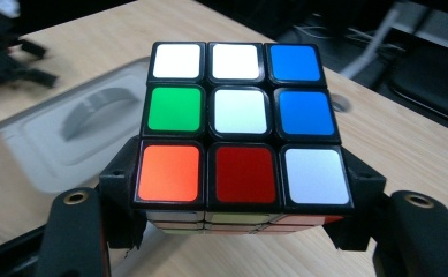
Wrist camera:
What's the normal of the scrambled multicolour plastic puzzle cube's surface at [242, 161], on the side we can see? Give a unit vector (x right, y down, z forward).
x=0.08, y=-0.42, z=-0.91
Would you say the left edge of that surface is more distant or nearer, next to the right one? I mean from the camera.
Nearer.
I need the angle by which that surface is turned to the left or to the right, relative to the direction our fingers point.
0°.
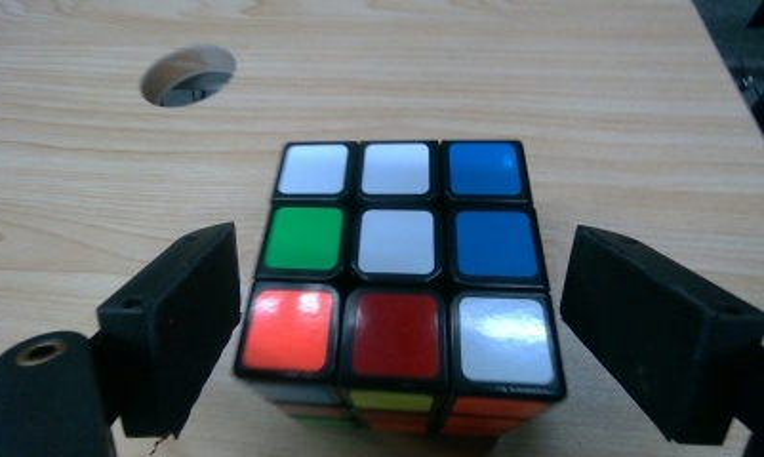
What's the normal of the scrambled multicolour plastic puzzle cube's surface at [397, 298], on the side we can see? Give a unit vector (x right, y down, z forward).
x=-0.05, y=-0.58, z=-0.81
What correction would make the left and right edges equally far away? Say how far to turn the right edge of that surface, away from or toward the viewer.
Turn it 1° away from the viewer.
